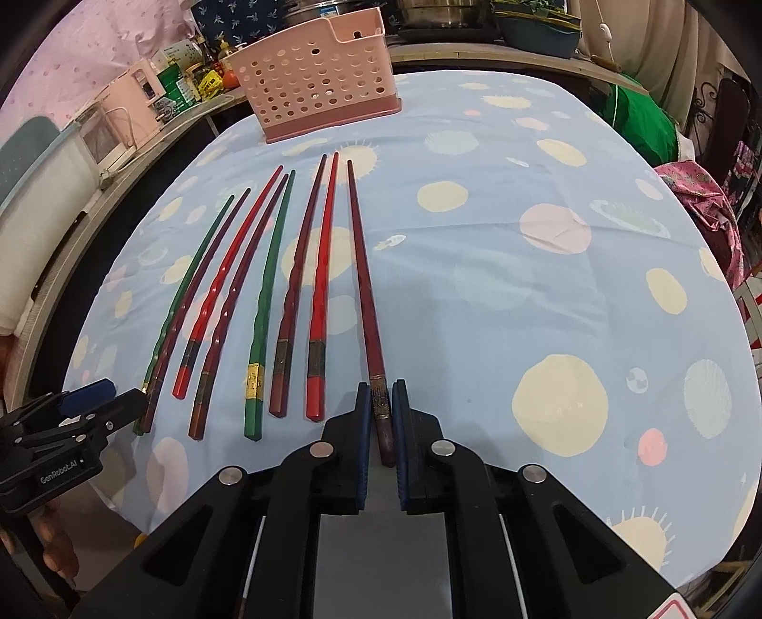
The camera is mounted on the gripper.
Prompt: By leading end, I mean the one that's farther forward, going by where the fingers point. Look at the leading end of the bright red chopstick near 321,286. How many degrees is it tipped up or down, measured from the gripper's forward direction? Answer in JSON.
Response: {"direction": "up", "degrees": 44}

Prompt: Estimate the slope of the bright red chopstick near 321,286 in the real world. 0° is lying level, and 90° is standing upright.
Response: 0°

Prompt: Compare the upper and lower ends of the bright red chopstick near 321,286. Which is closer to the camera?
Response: lower

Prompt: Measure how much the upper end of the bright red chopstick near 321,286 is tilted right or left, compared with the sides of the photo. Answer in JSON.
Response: {"direction": "right", "degrees": 5}

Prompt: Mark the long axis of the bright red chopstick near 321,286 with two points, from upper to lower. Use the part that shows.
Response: 336,152 and 315,421

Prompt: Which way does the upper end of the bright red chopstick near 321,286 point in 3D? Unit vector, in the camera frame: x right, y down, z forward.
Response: x=-0.06, y=-0.84, z=0.55

